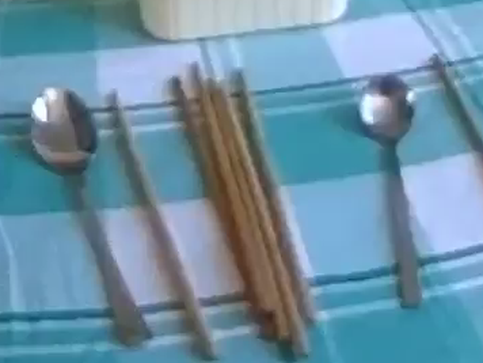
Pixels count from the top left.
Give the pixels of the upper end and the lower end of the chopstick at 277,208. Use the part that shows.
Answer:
234,70 and 318,346
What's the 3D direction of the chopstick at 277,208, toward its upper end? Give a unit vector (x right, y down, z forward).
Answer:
[-0.17, -0.64, 0.75]
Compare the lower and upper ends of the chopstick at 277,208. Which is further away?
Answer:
the upper end
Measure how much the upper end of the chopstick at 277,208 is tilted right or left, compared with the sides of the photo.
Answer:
left by 17 deg
